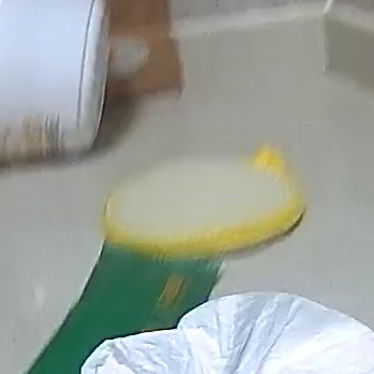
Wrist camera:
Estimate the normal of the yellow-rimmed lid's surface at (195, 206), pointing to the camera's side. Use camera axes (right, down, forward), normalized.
x=-0.13, y=-0.90, z=-0.43
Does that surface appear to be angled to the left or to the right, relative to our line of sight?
to the left
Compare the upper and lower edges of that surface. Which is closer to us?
the lower edge
